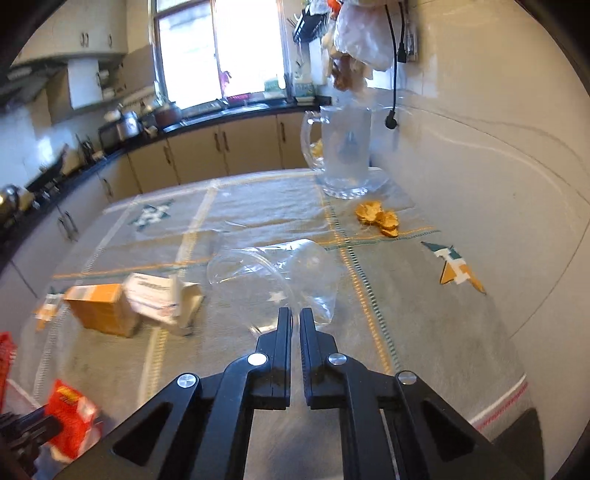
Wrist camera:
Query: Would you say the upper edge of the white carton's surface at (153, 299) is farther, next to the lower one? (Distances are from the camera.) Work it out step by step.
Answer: Normal (right, down, forward): (-0.03, -0.79, -0.61)
Result: Yes.
